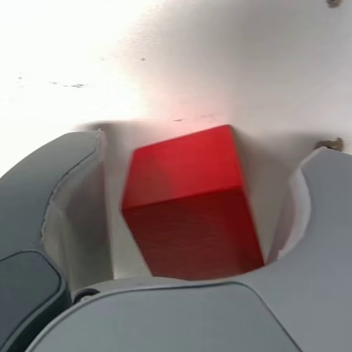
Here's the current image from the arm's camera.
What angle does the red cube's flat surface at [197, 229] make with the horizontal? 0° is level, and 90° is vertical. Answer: 1 degree.
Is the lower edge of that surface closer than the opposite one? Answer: No.
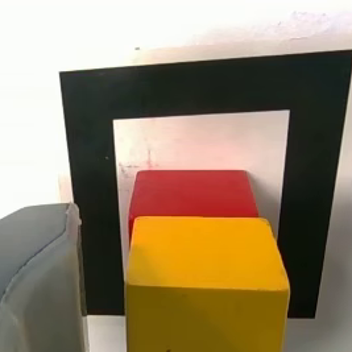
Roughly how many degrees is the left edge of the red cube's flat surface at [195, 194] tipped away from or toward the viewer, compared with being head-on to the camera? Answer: Toward by 4 degrees.
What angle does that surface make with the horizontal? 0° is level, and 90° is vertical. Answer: 89 degrees.
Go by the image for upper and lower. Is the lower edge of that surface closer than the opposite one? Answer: Yes.
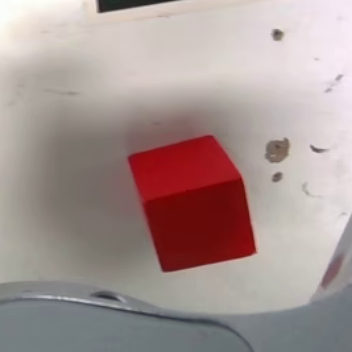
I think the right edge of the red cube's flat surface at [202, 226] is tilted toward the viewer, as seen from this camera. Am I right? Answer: No.
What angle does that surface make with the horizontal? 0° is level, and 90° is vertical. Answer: 2 degrees.
